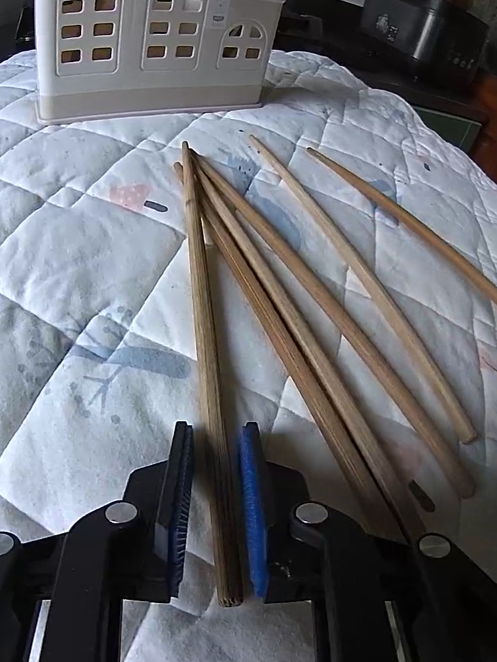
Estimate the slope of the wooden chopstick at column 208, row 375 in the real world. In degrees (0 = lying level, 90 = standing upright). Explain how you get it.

Ends: upper column 186, row 142; lower column 234, row 606
Axis, lower to upper (right, down, forward): x=-0.14, y=-0.80, z=0.59
Up: x=0.21, y=-0.60, z=-0.77
Result: 0°.

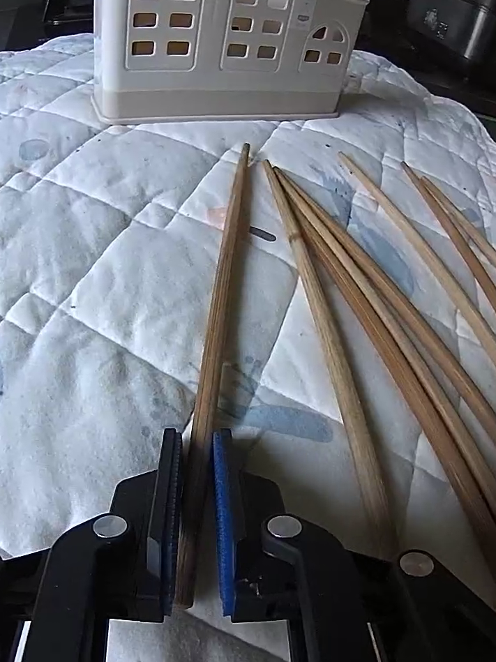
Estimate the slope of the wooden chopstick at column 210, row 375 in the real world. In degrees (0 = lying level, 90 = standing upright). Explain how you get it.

Ends: upper column 241, row 142; lower column 176, row 606
Axis, lower to upper (right, down, forward): x=0.06, y=-0.78, z=0.63
Up: x=0.19, y=-0.61, z=-0.77
Result: 0°.

